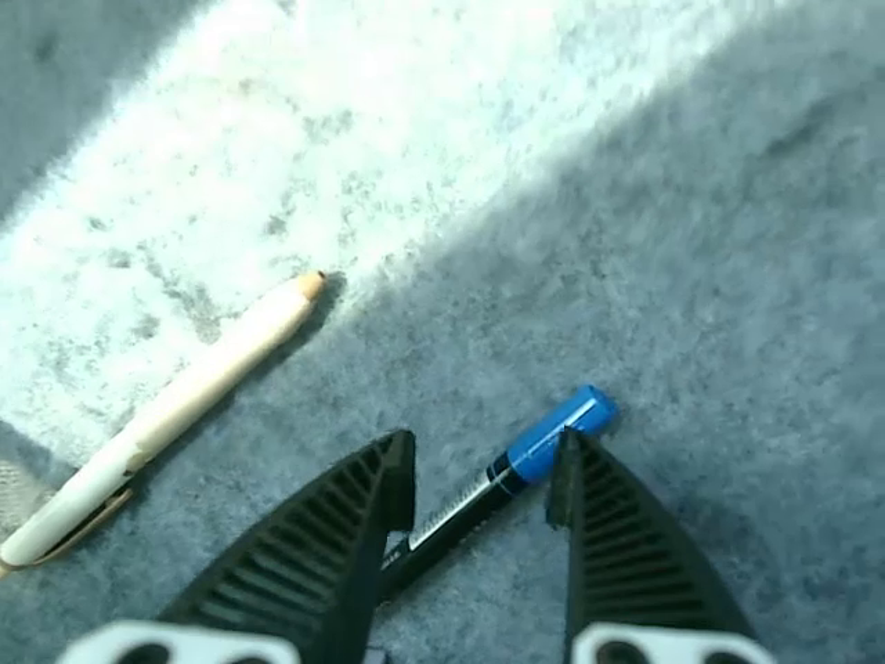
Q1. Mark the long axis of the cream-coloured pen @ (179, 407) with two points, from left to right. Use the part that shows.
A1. (5, 581) and (321, 268)

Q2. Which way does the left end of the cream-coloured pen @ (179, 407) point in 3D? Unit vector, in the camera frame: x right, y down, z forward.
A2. x=-0.72, y=0.62, z=0.30

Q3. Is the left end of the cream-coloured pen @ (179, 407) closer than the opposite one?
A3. no

